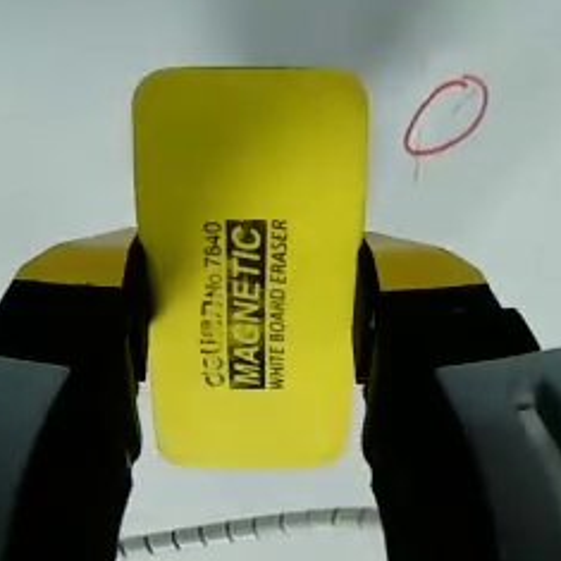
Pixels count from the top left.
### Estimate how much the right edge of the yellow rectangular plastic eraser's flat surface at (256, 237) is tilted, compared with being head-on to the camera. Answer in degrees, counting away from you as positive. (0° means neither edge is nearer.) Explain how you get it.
Normal (right, down, forward): x=0.08, y=0.37, z=-0.93
Result: 2

